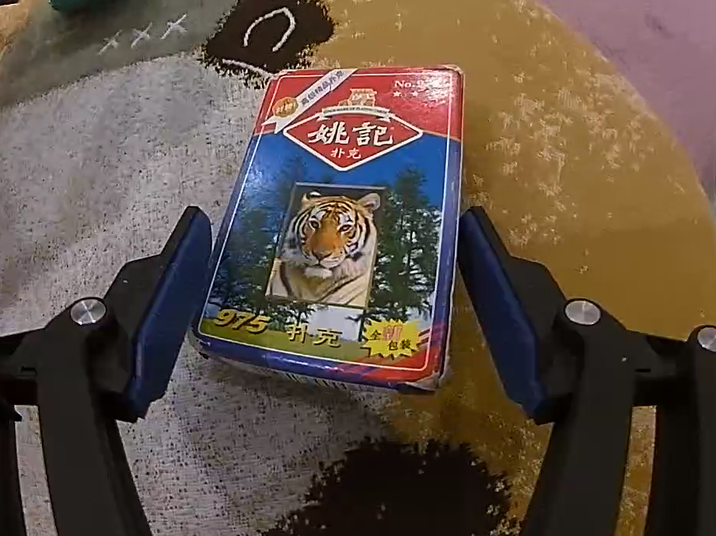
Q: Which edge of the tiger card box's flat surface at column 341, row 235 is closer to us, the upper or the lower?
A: lower
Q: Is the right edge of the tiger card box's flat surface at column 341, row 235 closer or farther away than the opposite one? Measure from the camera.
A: closer
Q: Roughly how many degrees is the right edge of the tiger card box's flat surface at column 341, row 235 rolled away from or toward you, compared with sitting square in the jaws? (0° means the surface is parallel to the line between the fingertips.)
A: toward by 13 degrees
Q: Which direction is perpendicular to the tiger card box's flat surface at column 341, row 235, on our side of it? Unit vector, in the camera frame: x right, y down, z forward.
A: [-0.19, -0.32, -0.93]
